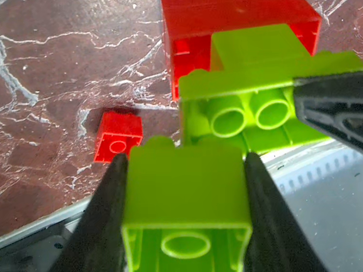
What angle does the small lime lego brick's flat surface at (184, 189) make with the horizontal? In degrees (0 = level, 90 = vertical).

82 degrees

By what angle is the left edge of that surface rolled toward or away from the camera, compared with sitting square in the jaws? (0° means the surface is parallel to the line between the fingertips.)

0 degrees

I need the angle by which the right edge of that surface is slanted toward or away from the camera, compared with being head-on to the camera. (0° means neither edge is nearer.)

1 degree toward

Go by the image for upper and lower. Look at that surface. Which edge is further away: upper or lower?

upper

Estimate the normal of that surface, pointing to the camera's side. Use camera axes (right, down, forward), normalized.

[-0.02, -0.50, -0.87]

